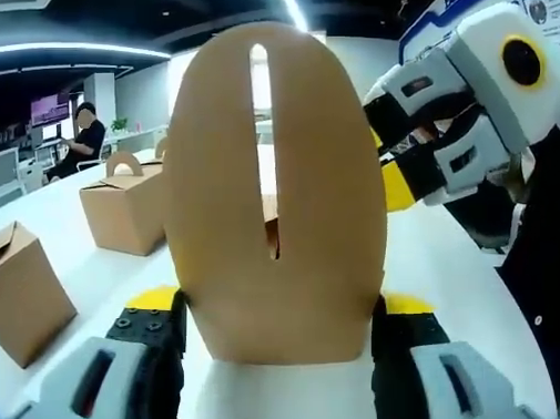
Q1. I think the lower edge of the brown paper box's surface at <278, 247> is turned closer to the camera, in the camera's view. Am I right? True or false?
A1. False

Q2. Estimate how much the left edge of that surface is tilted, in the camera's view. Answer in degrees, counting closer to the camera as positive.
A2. -3

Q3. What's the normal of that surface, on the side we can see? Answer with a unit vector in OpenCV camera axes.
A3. [-0.04, 0.43, -0.90]

